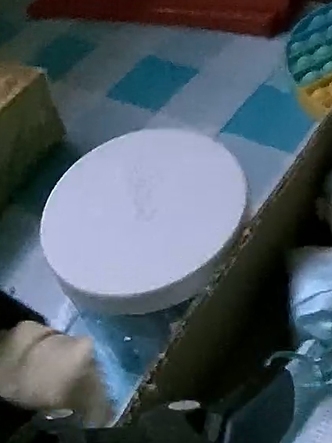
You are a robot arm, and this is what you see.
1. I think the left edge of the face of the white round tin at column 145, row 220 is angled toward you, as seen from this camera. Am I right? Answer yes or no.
No
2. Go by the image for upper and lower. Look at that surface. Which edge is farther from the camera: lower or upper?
The upper edge
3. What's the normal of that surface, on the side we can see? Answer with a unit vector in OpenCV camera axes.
(-0.23, -0.64, -0.73)
